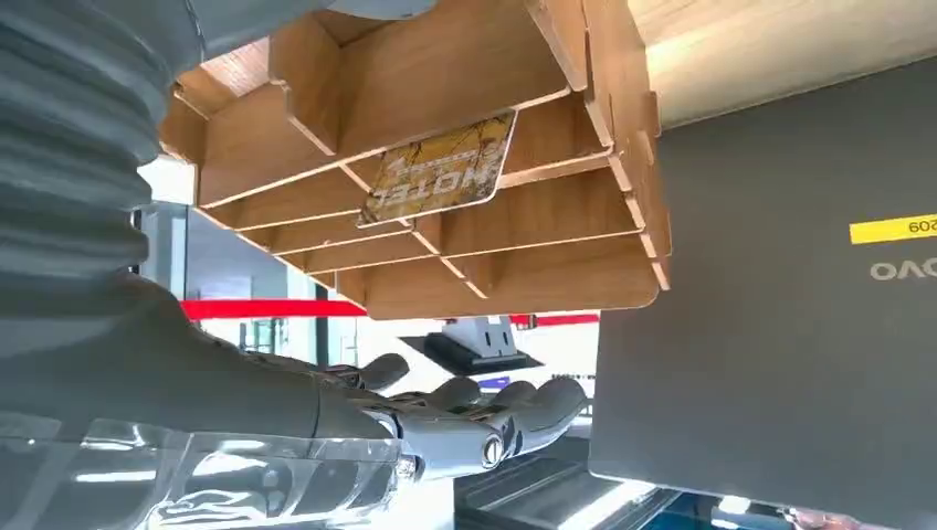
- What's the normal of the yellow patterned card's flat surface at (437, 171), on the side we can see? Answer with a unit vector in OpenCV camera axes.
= x=-0.49, y=-0.57, z=-0.66
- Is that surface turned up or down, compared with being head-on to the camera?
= up
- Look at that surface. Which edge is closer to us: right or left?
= the right edge
